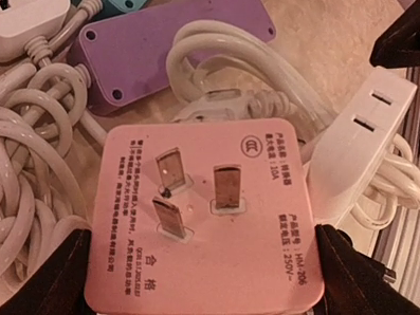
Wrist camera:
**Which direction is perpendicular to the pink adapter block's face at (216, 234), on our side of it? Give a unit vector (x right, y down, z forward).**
(-0.03, -0.53, -0.85)

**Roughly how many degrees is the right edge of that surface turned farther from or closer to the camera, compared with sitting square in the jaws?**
Closer by 2 deg.

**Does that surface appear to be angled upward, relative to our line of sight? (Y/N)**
Y

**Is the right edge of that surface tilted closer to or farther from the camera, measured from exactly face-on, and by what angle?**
Closer by 1 deg.

